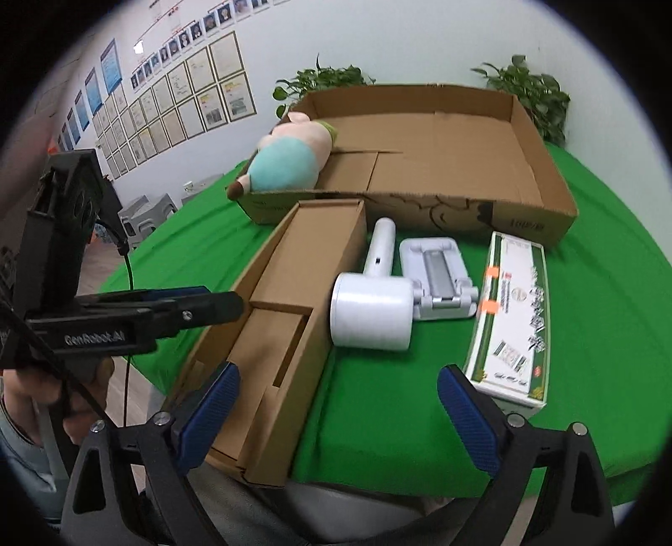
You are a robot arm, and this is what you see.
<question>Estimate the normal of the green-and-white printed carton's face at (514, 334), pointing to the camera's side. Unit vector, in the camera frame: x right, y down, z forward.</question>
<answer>(-0.19, -0.73, -0.66)</answer>
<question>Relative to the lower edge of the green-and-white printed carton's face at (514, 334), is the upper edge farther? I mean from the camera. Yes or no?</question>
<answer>Yes</answer>
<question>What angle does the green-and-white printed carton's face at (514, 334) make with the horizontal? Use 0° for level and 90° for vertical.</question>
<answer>1 deg</answer>
